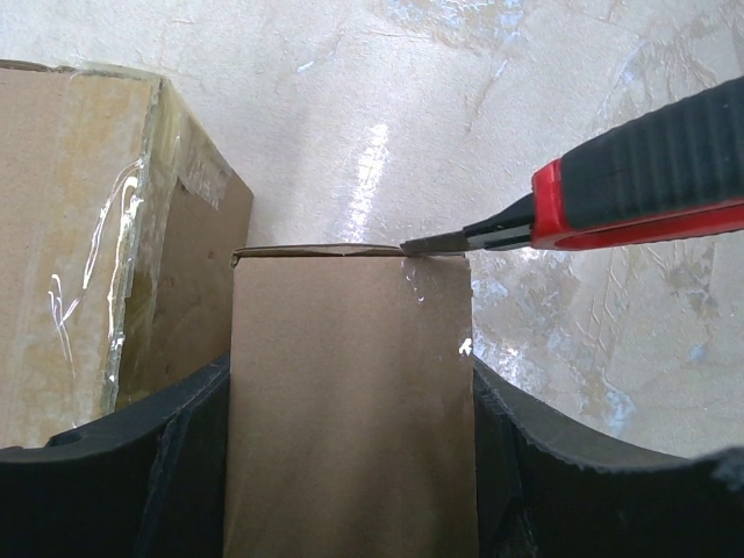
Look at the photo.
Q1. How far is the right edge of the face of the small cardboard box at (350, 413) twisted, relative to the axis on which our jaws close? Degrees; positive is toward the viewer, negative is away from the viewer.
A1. 1

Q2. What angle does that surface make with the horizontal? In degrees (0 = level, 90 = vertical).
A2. 2°.

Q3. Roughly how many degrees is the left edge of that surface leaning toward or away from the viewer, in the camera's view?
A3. 4° away.

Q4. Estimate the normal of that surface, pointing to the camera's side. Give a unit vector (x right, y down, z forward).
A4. x=-0.02, y=-0.16, z=-0.99

